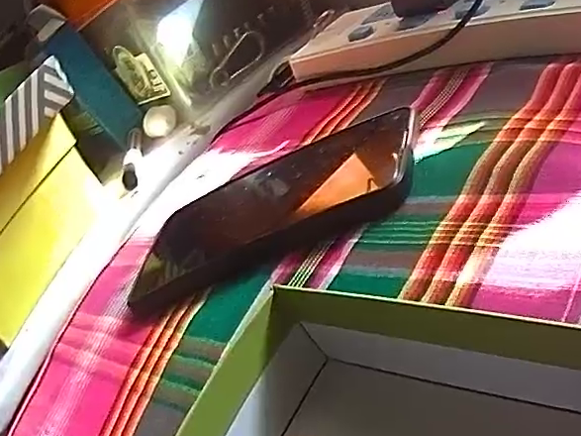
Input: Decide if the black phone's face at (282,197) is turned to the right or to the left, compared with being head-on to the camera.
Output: To the left
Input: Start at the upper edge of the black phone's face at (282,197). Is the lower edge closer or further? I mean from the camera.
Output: Closer
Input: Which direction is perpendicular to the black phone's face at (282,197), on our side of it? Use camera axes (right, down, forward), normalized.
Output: x=-0.51, y=-0.73, z=-0.45
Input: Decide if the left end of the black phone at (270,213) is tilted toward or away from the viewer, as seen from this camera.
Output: Away from the viewer
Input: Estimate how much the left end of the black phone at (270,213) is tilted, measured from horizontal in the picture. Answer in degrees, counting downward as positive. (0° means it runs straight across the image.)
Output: 26
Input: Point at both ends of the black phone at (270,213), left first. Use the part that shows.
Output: (123,296) and (426,146)
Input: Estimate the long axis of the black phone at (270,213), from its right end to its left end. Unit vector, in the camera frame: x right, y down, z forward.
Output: x=-0.85, y=0.35, z=0.40
